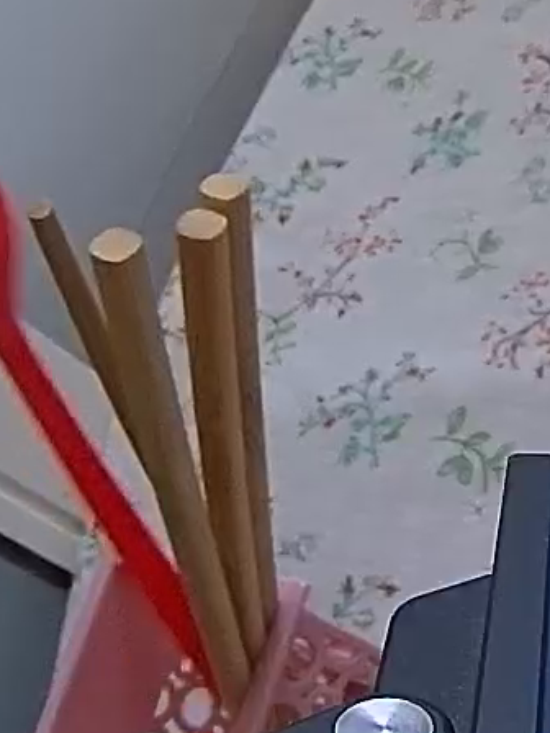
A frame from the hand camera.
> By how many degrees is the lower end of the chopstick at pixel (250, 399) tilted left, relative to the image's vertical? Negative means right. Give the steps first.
Ends: lower (271, 624); upper (238, 172)
Result: -4
